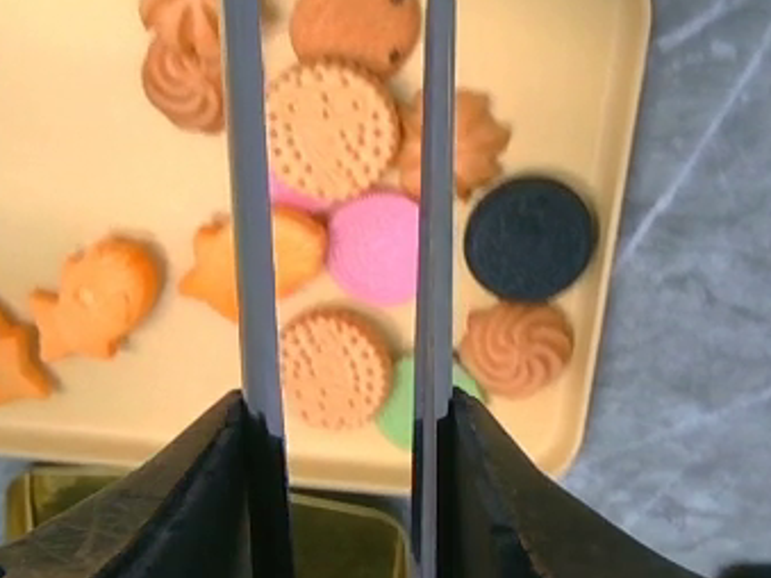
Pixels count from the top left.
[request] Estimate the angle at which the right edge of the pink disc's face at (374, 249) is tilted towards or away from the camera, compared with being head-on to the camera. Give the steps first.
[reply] Normal (right, down, forward): [-0.05, 0.36, -0.93]
Result: 4 degrees towards
